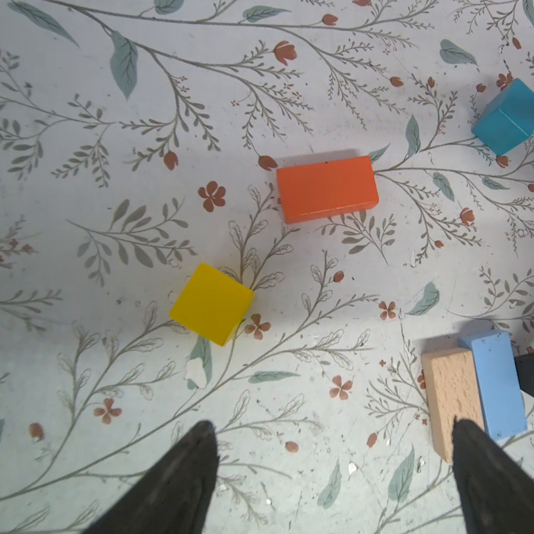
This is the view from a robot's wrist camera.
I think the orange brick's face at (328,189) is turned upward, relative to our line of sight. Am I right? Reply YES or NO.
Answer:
YES
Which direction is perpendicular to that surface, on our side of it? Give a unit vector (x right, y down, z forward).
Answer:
[-0.03, -0.09, -1.00]
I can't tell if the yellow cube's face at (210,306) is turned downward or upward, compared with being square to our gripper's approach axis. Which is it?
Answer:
Upward
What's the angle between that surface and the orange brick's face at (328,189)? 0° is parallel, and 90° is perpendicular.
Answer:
1 deg
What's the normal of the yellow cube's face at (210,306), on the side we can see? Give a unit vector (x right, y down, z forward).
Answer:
[-0.04, -0.09, -1.00]
